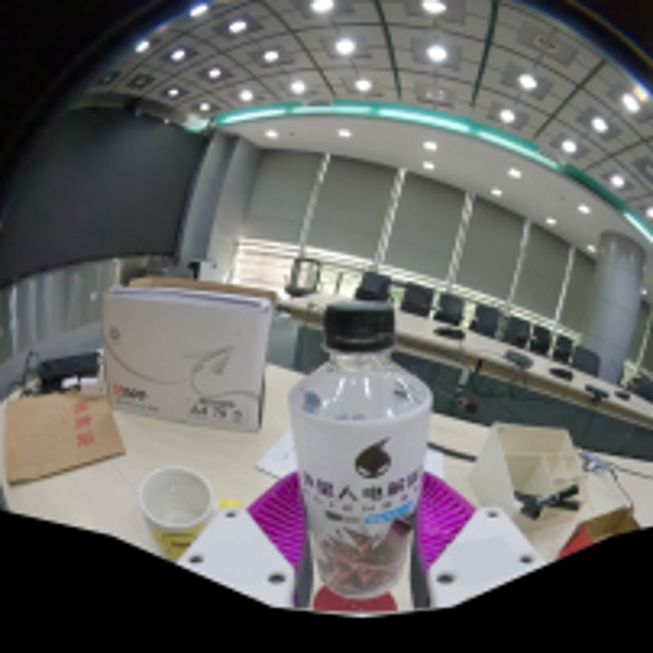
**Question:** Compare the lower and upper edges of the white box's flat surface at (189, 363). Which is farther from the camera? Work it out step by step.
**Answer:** Normal (right, down, forward): (0.14, 0.28, -0.95)
Result: Lower

